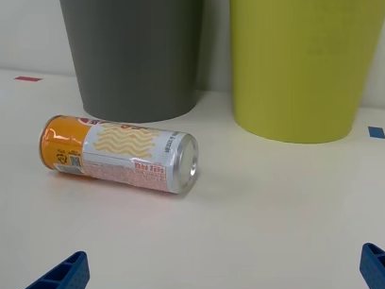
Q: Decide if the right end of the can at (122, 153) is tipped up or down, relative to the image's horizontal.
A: down
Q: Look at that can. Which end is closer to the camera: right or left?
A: right
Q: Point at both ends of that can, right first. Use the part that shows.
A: (197, 167) and (40, 137)
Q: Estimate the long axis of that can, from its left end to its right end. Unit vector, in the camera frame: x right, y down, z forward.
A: (0.93, 0.16, -0.32)
